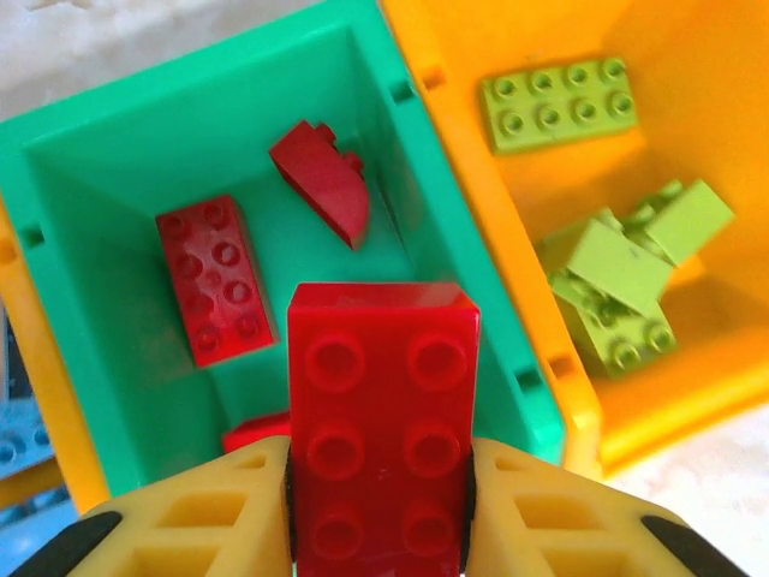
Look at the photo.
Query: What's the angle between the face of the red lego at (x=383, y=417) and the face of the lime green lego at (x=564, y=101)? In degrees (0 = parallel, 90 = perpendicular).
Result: 11 deg
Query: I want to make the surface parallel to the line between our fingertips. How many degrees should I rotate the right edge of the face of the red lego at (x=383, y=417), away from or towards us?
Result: Turn it towards us by 2 deg
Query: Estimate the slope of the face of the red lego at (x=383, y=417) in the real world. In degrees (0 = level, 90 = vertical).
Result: 14 deg
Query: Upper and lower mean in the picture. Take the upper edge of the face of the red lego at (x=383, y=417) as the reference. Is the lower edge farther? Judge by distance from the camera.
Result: Yes
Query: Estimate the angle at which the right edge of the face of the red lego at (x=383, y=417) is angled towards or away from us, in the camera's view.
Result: Away by 3 deg
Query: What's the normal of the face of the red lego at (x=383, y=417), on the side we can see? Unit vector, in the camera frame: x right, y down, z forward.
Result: (0.04, 0.17, -0.99)
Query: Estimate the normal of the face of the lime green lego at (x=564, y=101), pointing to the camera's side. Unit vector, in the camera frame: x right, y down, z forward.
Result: (0.02, -0.02, -1.00)
